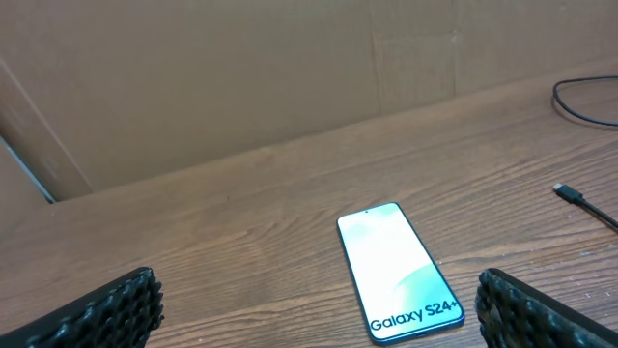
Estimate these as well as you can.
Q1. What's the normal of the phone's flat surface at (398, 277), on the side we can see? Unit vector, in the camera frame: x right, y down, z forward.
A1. (-0.25, -0.83, -0.50)

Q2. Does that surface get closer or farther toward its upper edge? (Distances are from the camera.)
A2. Farther

